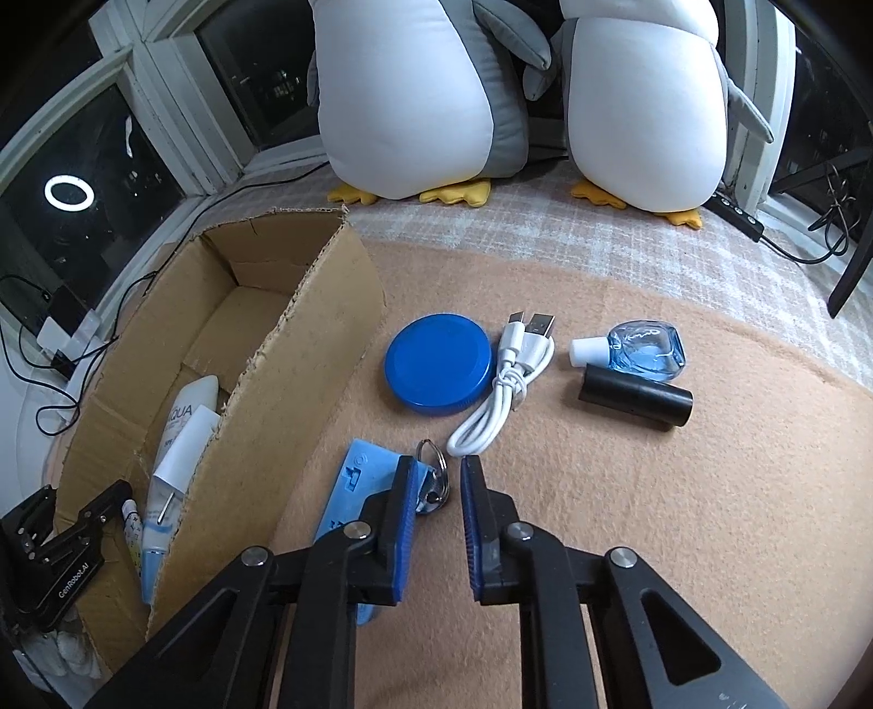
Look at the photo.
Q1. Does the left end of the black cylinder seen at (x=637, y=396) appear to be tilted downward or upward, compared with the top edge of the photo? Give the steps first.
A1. Ends: left (x=582, y=381); right (x=690, y=412)
Result: upward

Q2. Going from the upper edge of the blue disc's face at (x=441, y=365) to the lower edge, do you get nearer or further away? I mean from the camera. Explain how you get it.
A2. Normal (right, down, forward): [-0.20, -0.50, -0.84]
Result: nearer

